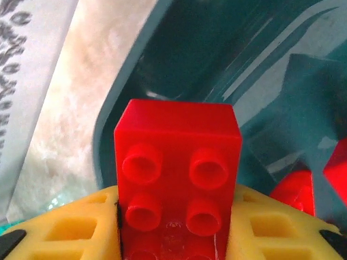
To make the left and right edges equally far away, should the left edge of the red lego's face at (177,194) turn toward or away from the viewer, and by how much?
Turn it 4° toward the viewer
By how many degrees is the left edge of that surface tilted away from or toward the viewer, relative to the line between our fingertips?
4° away
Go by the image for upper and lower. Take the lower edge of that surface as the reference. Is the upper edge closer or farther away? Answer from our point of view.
Closer
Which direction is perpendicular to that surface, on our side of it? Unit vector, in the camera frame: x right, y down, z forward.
x=-0.06, y=0.38, z=-0.92
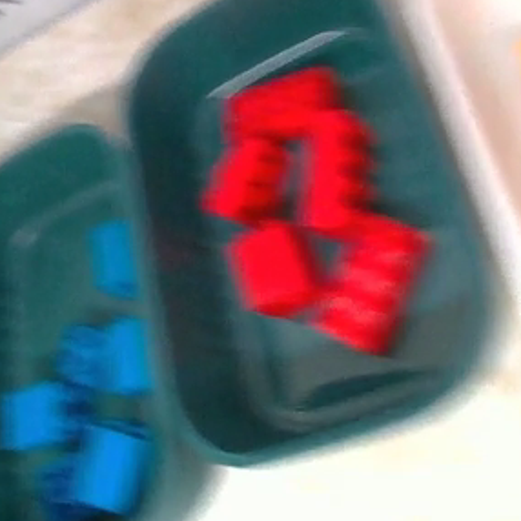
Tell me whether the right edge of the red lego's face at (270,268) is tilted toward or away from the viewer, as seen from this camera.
Toward
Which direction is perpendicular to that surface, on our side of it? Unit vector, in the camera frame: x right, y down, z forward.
x=-0.46, y=-0.20, z=-0.86
